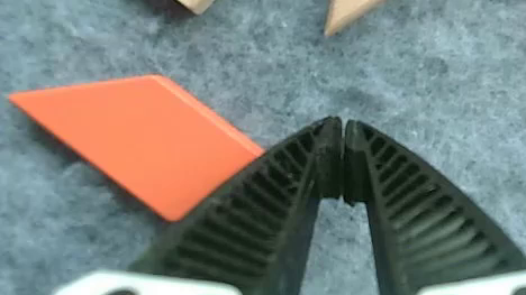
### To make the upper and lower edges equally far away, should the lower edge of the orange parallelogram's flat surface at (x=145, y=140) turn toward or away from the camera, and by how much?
turn it toward the camera by 4°

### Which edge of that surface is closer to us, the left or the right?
the right edge

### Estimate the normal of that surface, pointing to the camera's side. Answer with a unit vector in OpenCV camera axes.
[-0.08, 0.08, -0.99]

